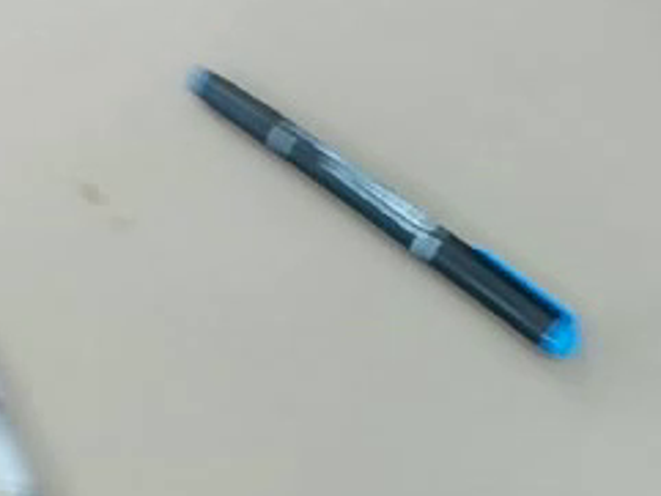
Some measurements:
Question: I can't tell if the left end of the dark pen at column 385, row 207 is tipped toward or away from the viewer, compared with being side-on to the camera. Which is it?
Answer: Away

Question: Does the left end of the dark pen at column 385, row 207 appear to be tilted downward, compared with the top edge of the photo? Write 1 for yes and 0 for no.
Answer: 0

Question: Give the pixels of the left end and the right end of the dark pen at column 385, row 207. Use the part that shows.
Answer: column 190, row 74 and column 575, row 346

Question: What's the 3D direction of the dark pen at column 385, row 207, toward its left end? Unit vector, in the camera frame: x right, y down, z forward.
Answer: (-0.77, -0.57, 0.30)

